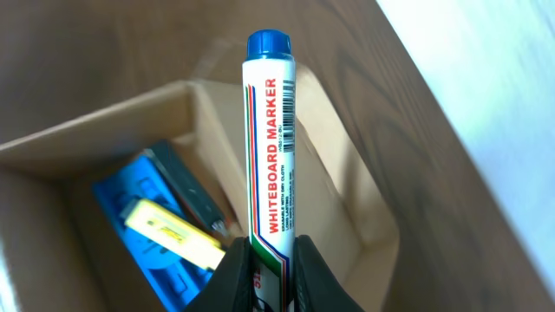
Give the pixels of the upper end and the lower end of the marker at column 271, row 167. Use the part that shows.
column 268, row 29 and column 274, row 311

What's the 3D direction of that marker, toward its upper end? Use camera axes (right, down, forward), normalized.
x=-0.02, y=-0.99, z=-0.17

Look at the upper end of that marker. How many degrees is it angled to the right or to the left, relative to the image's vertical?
1 degree to the left

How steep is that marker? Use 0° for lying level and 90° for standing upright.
23 degrees

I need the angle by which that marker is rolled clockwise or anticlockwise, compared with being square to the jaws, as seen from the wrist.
1 degree anticlockwise

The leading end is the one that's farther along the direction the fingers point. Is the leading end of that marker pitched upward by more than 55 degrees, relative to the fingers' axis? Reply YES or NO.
YES

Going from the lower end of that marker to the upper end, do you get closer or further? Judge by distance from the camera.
closer

